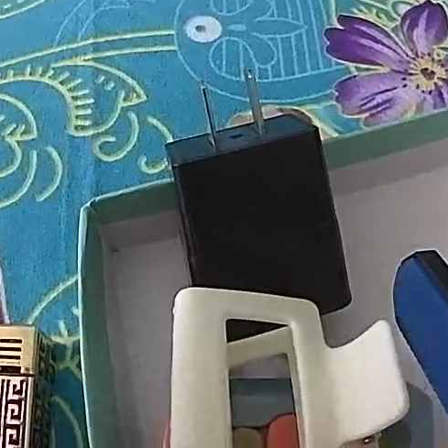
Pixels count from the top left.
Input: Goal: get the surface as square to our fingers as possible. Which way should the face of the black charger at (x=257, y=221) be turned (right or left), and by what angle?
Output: turn it 2 degrees left
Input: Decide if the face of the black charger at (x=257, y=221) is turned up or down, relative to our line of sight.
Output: down
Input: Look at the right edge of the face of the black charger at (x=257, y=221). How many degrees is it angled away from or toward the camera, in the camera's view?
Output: 13 degrees away from the camera
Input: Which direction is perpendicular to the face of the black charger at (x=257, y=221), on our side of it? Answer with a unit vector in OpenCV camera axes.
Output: [0.15, 0.27, -0.95]
